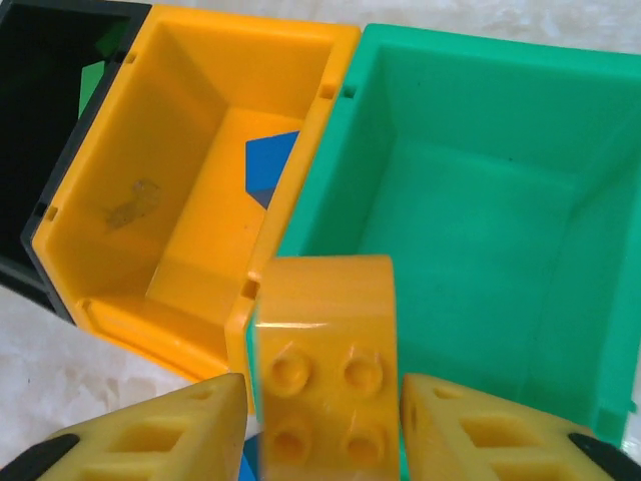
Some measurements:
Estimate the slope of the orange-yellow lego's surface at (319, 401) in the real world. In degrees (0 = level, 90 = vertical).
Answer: 23°
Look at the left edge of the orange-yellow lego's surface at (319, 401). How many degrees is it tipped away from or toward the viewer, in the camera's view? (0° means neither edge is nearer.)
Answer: Away by 2°
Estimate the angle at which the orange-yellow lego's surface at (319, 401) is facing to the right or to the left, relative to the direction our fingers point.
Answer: Left by 2°
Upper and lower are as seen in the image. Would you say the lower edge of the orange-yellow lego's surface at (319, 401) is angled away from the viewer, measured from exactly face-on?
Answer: Yes
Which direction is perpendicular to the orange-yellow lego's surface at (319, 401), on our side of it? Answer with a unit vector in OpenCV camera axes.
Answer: [-0.03, 0.10, -0.99]
